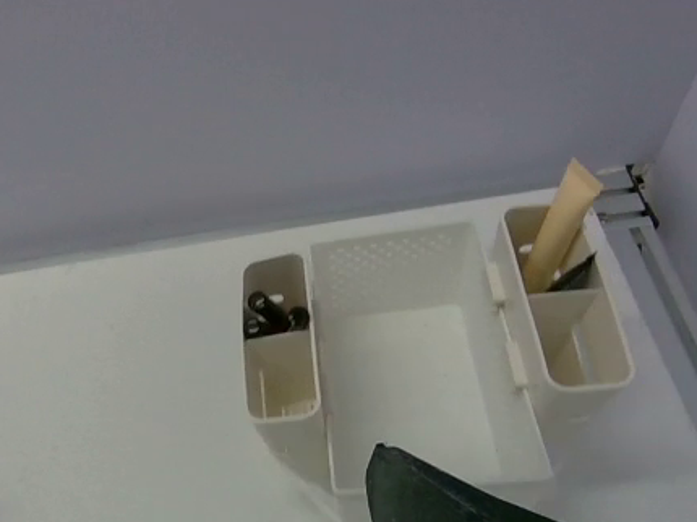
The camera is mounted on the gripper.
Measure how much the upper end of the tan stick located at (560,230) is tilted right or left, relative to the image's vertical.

24 degrees right

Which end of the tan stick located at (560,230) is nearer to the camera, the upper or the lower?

upper

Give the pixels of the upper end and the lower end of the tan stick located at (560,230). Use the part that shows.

(590,162) and (532,293)

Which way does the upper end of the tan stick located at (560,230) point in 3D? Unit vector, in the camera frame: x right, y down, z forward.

x=0.13, y=-0.81, z=-0.57

